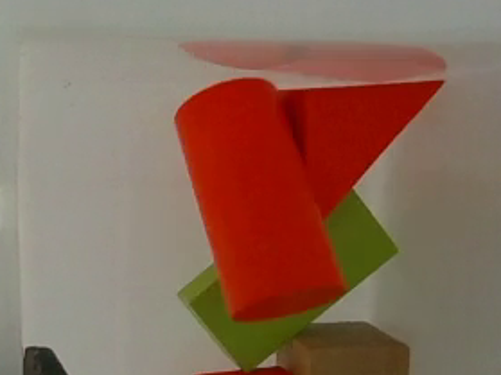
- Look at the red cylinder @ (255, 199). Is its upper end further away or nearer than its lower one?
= Further away
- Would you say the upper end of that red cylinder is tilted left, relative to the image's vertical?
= Yes
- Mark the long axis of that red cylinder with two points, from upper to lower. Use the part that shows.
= (220, 82) and (289, 314)
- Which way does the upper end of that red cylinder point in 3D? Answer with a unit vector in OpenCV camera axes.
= [-0.28, -0.92, 0.29]
